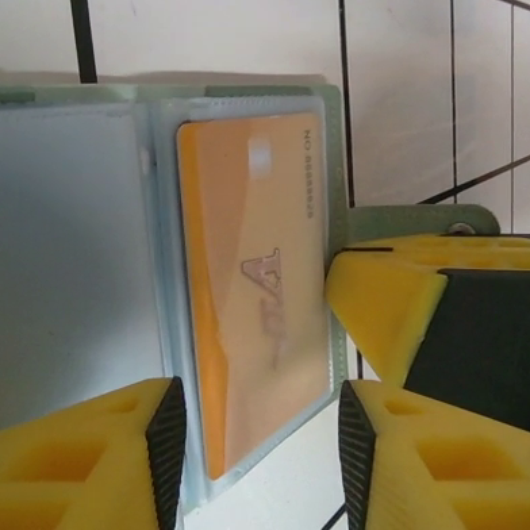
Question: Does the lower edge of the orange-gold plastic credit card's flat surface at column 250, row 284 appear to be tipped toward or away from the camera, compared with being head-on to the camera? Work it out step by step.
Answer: Normal (right, down, forward): x=0.78, y=0.13, z=-0.61
Result: away from the camera

